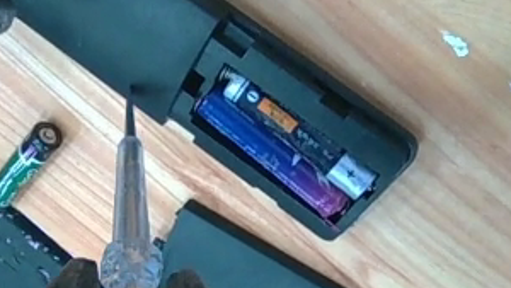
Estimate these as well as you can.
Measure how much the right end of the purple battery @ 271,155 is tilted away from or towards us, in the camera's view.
0 degrees
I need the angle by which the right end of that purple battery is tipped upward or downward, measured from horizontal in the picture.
39 degrees down
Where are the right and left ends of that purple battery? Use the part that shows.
343,212 and 201,98
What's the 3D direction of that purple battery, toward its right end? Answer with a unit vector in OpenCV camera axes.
[0.78, 0.63, -0.02]
